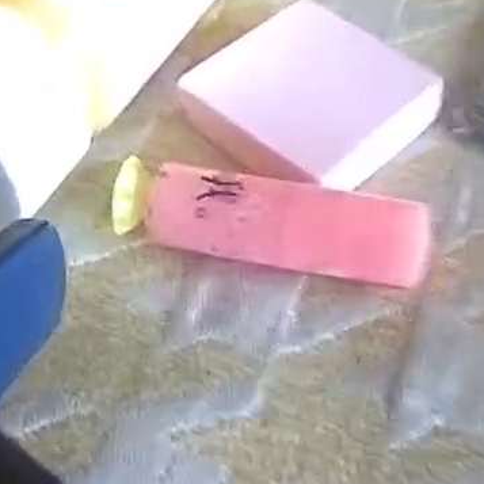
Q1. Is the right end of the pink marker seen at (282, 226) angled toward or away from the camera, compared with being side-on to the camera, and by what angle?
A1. 3 deg toward

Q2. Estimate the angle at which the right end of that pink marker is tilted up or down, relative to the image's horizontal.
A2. 10 deg down

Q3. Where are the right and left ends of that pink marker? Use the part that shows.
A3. (432, 250) and (132, 198)

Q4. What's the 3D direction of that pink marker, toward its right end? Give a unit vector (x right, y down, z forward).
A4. (0.98, 0.17, -0.09)

